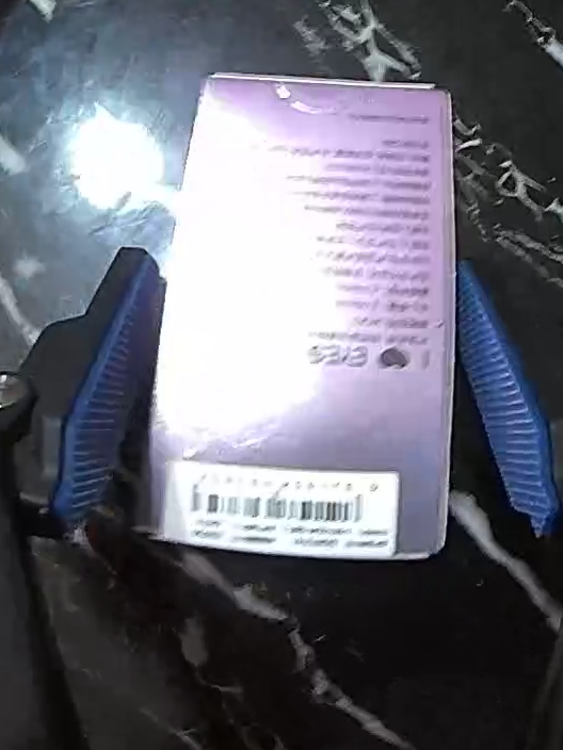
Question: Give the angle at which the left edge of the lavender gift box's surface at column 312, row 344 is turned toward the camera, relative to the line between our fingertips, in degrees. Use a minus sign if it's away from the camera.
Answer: -1

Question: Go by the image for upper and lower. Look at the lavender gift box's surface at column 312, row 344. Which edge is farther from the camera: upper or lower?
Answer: the upper edge

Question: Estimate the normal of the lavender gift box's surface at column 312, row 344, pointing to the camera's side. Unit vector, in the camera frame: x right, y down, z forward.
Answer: [-0.02, -0.14, -0.99]

